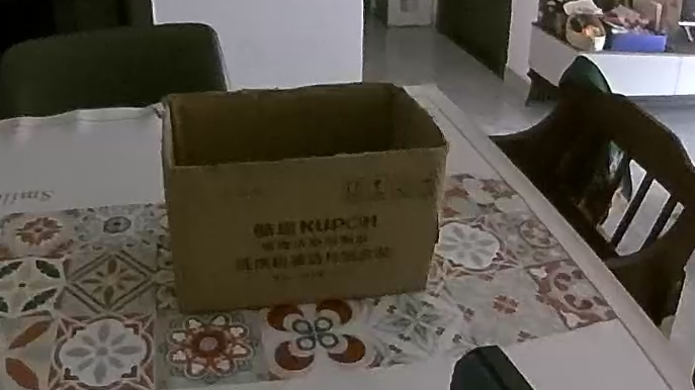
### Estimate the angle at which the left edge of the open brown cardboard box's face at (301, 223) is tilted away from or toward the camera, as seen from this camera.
11° toward.

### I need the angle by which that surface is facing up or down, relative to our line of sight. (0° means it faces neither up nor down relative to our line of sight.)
35° down.

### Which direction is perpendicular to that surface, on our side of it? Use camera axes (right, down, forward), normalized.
x=0.23, y=0.52, z=-0.82

